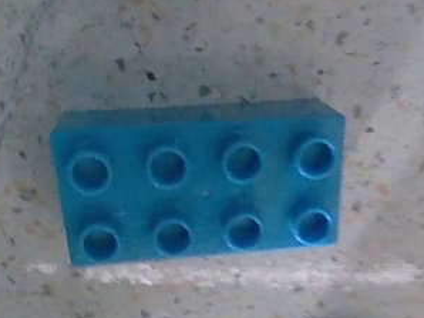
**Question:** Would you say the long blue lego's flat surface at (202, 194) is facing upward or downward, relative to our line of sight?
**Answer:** Down.

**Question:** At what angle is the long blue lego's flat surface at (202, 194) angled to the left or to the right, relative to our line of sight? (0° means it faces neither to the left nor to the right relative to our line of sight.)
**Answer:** 6° right.

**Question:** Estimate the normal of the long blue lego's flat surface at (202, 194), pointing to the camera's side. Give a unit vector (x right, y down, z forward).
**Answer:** (0.11, 0.23, -0.97)

